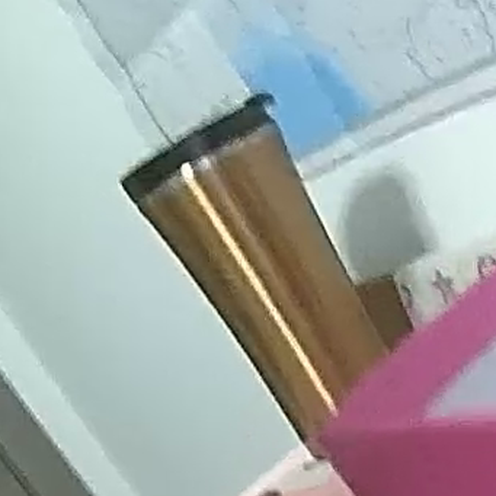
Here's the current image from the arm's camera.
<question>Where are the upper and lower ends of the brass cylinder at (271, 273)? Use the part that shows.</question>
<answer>(188, 130) and (354, 419)</answer>
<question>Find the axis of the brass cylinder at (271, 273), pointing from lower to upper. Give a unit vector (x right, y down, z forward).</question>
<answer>(-0.49, -0.86, -0.15)</answer>
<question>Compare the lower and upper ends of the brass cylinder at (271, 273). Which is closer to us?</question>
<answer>upper</answer>
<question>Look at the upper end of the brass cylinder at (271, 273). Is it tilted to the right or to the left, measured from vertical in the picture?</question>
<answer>left</answer>
